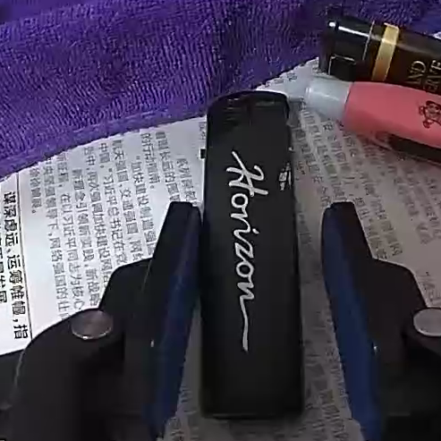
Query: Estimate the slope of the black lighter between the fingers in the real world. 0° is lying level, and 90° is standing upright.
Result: 9°.
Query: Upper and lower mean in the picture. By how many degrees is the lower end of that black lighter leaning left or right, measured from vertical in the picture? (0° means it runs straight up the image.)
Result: 0°.
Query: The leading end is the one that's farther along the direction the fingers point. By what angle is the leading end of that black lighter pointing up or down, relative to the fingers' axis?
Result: Up by 41°.
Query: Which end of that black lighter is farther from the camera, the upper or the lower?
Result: The upper end.
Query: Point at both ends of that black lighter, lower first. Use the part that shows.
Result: (252, 419) and (253, 91)
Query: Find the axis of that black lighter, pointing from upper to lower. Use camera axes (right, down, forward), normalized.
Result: x=-0.03, y=0.95, z=-0.32
